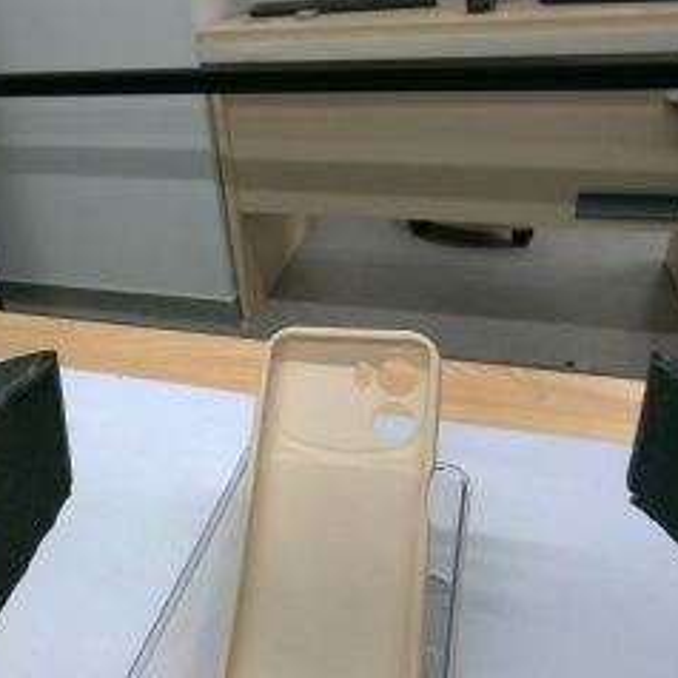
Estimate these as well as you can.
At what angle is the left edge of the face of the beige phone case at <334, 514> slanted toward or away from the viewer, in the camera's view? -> 7° away from the viewer
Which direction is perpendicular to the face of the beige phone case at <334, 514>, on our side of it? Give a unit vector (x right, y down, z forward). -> x=-0.12, y=-0.35, z=-0.93
